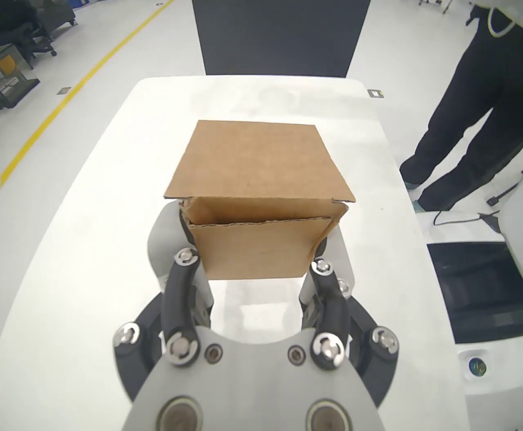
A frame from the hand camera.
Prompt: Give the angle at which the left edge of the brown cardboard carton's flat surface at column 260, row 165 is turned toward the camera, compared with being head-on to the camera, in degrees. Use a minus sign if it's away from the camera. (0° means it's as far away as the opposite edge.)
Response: 4

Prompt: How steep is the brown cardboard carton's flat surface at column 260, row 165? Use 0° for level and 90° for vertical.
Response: 12 degrees

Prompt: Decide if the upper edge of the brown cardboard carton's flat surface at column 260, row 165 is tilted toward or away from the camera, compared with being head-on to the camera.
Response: away

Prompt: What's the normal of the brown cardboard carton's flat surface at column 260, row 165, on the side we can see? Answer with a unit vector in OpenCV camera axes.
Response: x=0.05, y=-0.65, z=-0.76

